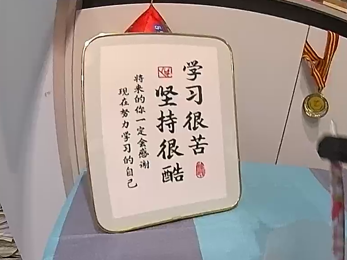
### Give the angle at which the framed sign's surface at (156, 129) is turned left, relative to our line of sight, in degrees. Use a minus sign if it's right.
-14

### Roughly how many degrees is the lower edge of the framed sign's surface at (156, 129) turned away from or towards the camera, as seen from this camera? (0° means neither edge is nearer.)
8° towards.

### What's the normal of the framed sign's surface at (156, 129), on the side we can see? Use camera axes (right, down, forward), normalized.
[0.30, -0.13, -0.94]

